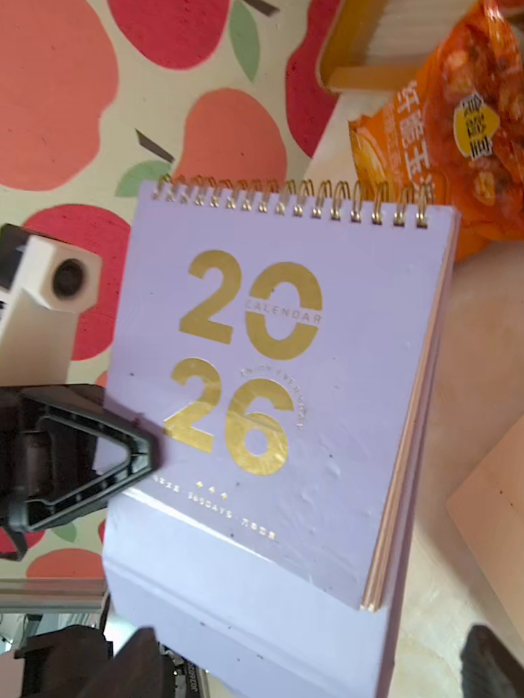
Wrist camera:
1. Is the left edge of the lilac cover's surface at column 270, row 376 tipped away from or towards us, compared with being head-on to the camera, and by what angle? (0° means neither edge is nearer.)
30 degrees away
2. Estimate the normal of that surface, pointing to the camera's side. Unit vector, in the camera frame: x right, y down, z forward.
(-0.52, -0.06, -0.85)
